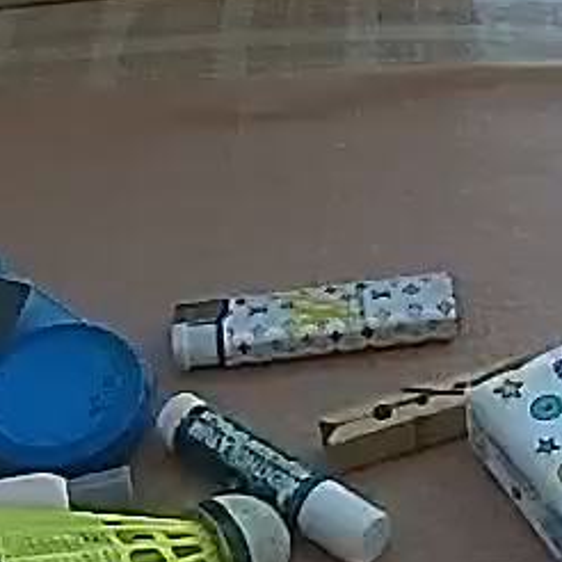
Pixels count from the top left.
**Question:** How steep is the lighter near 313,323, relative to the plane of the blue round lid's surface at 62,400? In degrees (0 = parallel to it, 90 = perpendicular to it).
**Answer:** 2°.

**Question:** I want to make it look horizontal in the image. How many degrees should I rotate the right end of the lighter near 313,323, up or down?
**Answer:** Turn it down by 7°.

